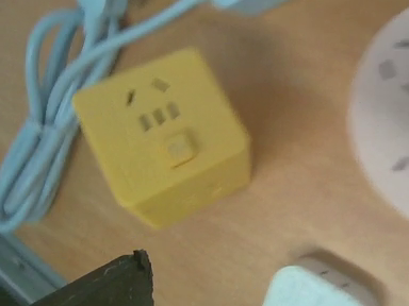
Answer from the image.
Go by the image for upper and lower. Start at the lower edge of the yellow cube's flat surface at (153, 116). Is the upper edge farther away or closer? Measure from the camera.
farther away
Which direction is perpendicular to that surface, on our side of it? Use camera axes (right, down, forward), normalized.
x=-0.07, y=-0.35, z=-0.94
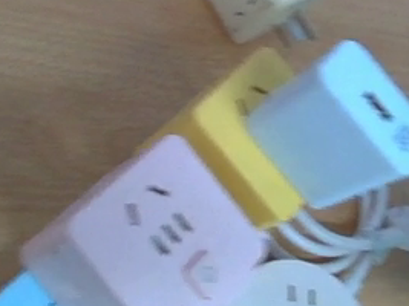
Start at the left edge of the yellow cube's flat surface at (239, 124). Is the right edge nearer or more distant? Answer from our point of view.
more distant
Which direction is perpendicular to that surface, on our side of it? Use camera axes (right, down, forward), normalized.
x=0.50, y=-0.32, z=-0.81
